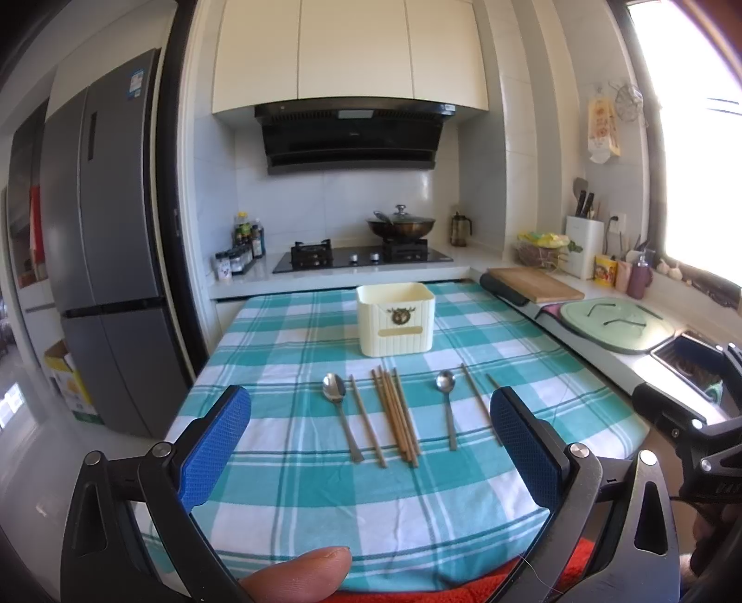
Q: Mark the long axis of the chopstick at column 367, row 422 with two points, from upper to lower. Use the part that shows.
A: column 350, row 375 and column 385, row 468
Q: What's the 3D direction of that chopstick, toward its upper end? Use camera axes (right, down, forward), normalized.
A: (-0.26, -0.33, 0.91)
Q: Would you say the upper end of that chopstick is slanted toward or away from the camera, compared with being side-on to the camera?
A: away
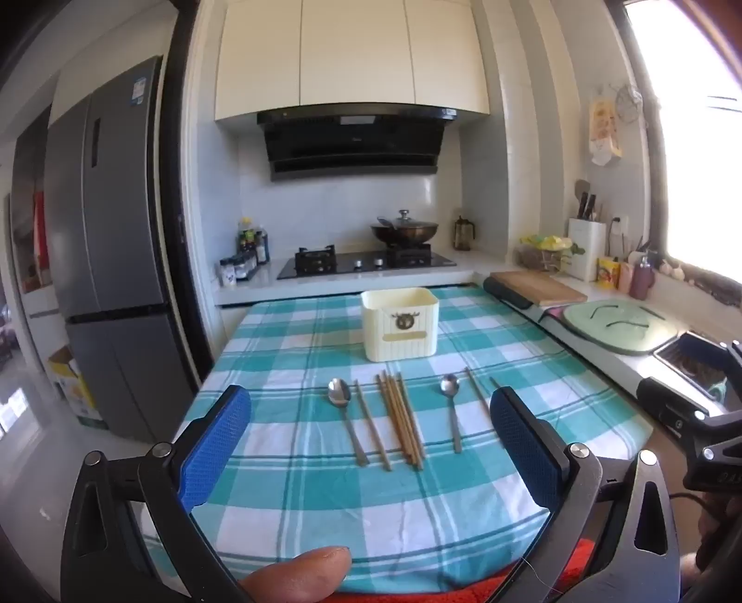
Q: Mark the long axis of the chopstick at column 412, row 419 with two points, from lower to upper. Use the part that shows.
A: column 426, row 466 and column 397, row 372
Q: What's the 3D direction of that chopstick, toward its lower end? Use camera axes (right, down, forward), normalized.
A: (0.08, 0.31, -0.95)
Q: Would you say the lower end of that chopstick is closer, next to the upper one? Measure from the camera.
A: yep
